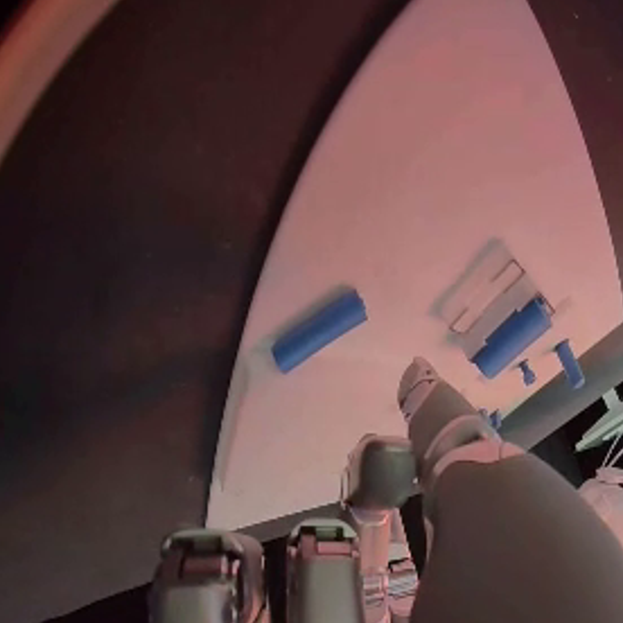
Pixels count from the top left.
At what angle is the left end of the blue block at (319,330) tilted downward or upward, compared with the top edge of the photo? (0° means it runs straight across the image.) 33 degrees downward.
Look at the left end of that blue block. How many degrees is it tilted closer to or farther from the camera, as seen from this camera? 7 degrees farther from the camera.
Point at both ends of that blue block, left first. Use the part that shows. (276,360) and (363,303)
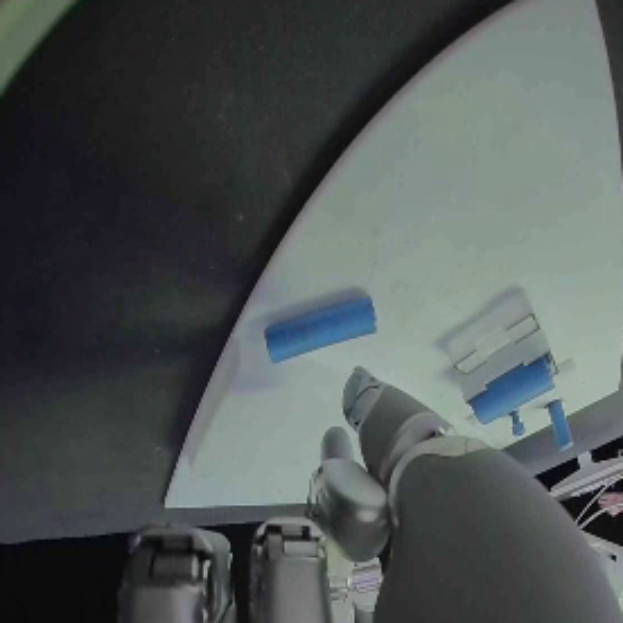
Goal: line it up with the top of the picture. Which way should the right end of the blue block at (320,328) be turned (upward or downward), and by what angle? Turn it 17 degrees downward.
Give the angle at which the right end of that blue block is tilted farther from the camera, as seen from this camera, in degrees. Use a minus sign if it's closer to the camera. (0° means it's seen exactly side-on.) -4
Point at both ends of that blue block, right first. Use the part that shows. (374,314) and (267,346)
